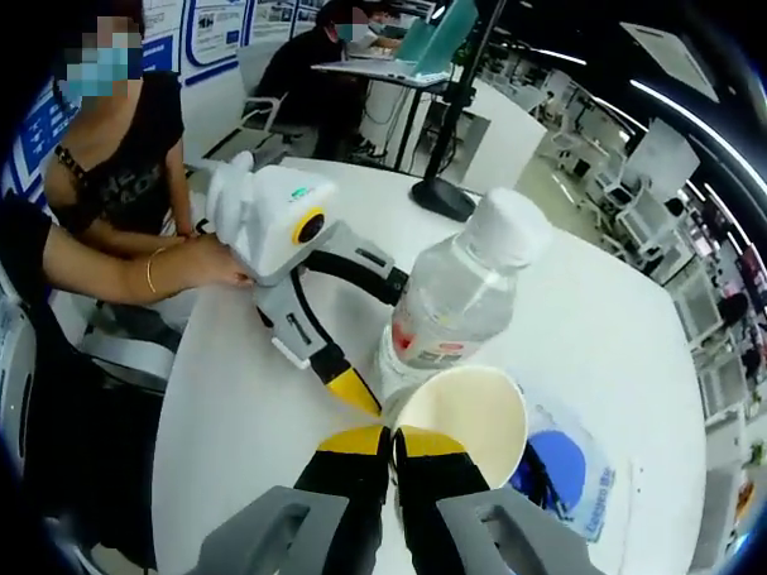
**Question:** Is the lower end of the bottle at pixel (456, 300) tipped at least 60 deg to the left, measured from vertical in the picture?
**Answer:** nope

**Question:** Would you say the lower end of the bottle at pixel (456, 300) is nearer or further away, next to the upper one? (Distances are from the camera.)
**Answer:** further away

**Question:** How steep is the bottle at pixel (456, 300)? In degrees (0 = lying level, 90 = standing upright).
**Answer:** 78 deg

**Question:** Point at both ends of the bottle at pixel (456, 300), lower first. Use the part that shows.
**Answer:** (377, 396) and (529, 199)

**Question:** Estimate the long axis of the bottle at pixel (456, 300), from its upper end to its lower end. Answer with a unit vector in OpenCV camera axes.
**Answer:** x=-0.32, y=0.67, z=0.66

